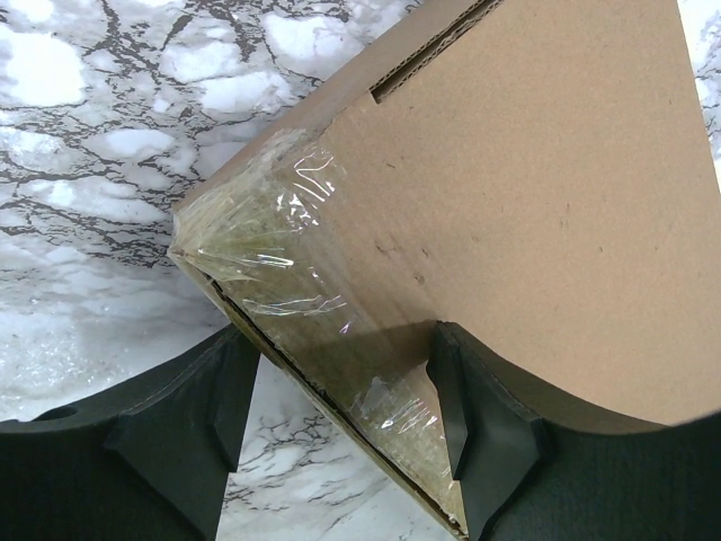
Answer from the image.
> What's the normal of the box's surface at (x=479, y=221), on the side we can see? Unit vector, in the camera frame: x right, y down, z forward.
(0.43, 0.22, -0.88)
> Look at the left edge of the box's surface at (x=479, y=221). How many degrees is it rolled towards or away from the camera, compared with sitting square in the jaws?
towards by 26 degrees
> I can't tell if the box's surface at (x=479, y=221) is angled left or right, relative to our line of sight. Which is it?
right
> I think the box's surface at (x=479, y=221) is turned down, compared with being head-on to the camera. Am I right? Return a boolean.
true
